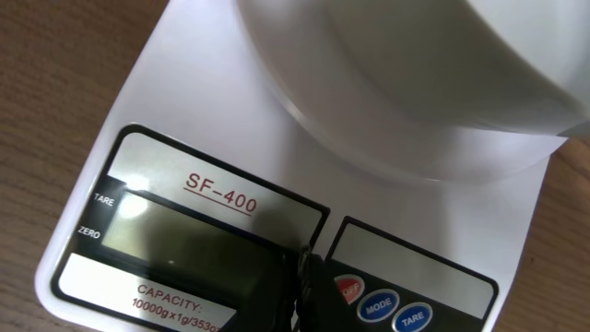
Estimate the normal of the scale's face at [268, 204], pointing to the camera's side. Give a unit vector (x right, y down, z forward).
[0.17, 0.02, -0.98]

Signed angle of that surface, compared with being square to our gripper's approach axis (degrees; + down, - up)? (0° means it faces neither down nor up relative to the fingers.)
-25

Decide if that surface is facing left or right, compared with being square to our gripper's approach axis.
Right

